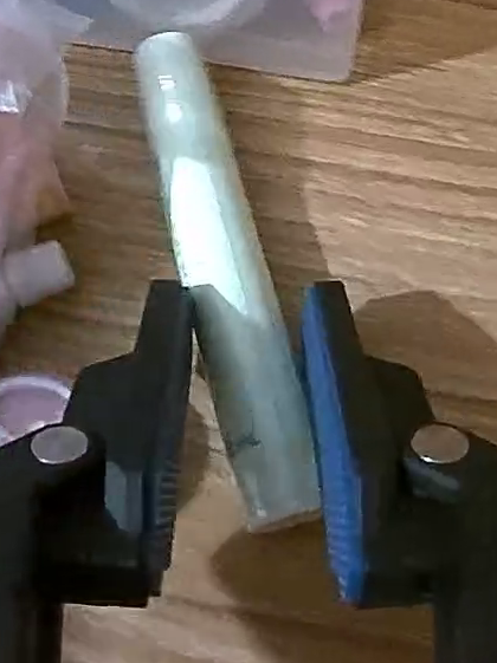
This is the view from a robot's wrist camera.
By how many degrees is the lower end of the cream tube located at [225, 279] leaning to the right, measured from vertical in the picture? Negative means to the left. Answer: 15
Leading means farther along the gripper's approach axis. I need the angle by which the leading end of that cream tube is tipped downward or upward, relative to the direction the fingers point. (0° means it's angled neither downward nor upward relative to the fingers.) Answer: Upward by 35 degrees.
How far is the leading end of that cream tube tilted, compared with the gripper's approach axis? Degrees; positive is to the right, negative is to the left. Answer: -17
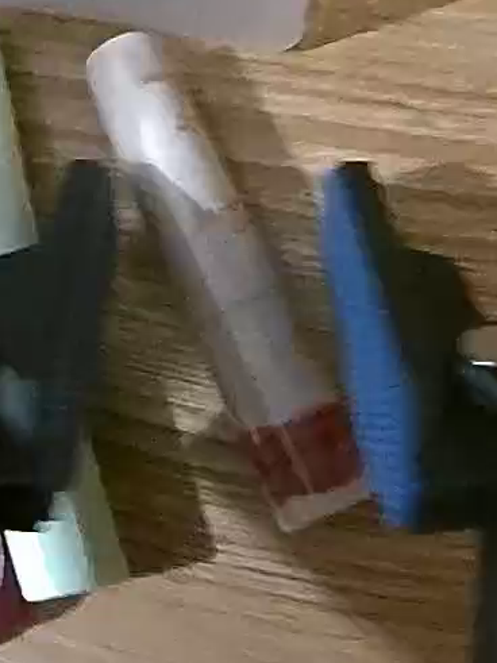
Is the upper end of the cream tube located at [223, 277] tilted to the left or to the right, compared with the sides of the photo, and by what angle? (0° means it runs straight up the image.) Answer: To the left by 25 degrees.
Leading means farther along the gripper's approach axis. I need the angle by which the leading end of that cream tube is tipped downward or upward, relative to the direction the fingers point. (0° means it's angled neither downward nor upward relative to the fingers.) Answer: Upward by 34 degrees.
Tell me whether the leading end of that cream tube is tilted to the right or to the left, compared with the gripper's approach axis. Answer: To the left.
